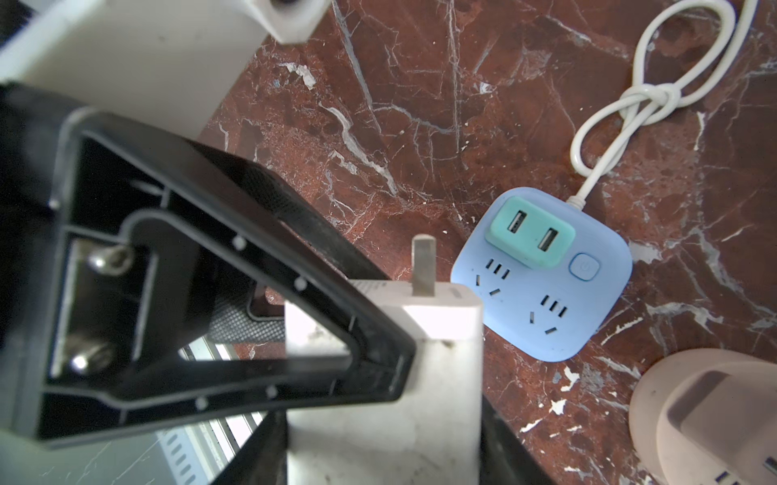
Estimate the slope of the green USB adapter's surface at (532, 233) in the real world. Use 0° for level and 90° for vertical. 2 degrees
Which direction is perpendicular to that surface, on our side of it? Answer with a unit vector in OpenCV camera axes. x=-0.27, y=-0.08, z=-0.96
